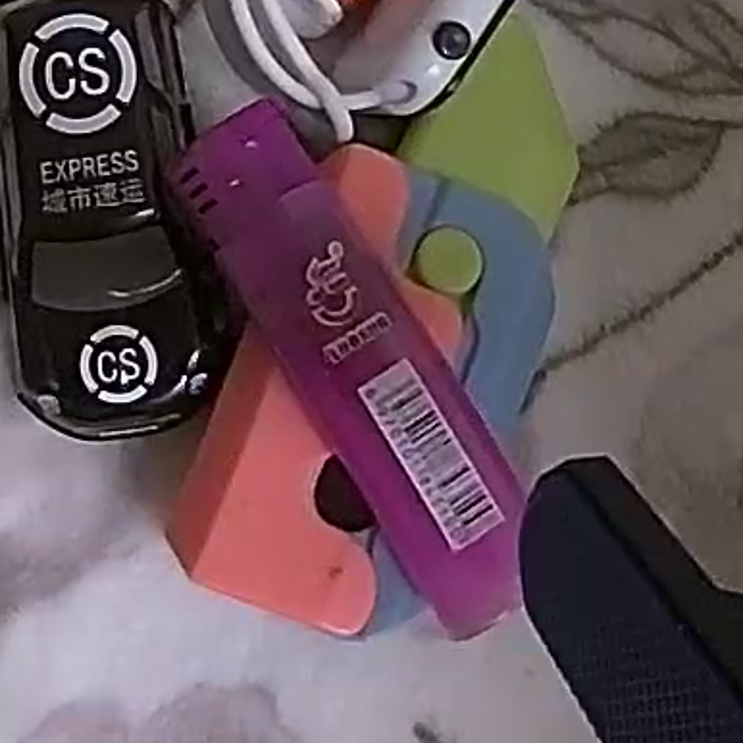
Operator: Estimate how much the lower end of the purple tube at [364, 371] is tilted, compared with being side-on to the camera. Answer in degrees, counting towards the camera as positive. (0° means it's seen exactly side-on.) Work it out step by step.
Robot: Ends: lower [511, 615]; upper [210, 128]
Axis, upper to lower (right, down, forward): [0.53, 0.84, -0.01]
Result: 1
